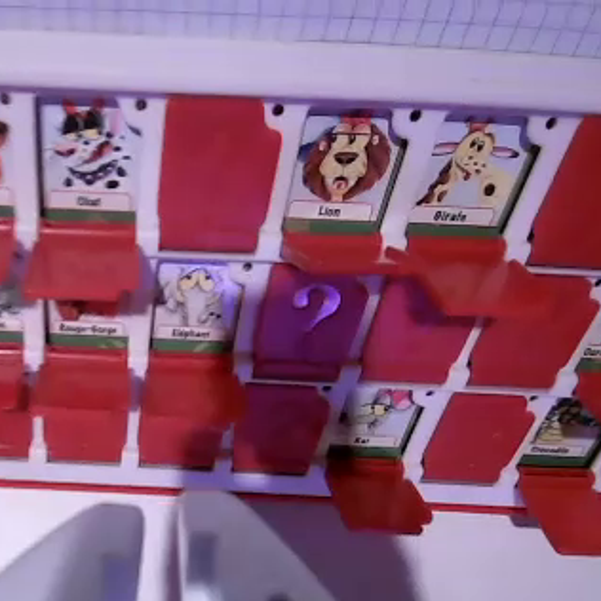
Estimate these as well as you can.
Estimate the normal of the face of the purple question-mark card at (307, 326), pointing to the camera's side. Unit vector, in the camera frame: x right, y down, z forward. x=0.19, y=0.49, z=-0.85
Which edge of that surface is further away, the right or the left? right
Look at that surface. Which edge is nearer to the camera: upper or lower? upper
